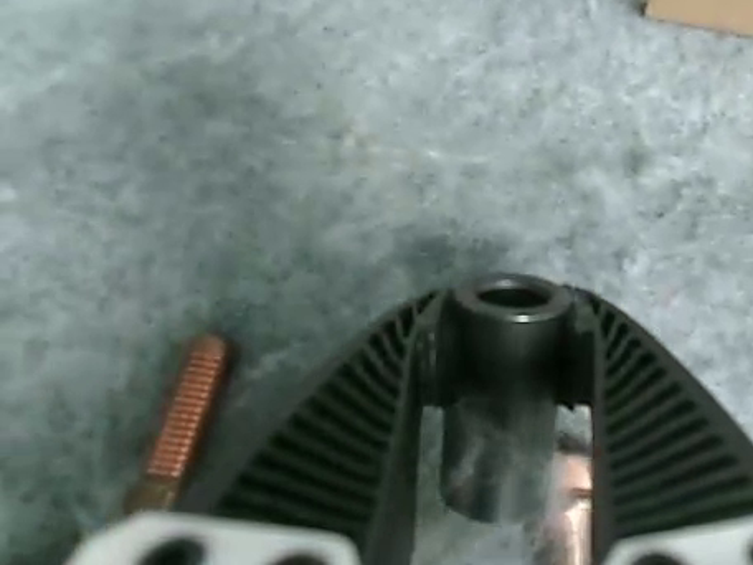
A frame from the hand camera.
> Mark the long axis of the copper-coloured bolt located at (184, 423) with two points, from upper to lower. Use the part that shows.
(217, 337) and (149, 517)
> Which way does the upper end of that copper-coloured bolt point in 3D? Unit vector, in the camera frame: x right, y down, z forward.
(0.26, -0.94, 0.22)
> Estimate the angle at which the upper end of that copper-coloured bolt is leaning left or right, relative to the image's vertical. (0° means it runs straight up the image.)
Right by 21 degrees
